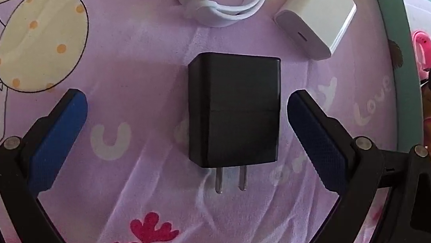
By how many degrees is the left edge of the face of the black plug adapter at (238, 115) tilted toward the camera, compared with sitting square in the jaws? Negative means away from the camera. 10
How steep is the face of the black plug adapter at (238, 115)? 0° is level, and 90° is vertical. 6 deg
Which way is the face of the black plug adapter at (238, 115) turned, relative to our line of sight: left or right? Right
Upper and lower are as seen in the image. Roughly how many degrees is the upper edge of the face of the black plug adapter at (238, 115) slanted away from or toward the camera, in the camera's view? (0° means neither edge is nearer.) 2 deg toward the camera
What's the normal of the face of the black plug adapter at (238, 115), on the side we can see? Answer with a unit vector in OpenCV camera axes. x=0.31, y=0.07, z=-0.95
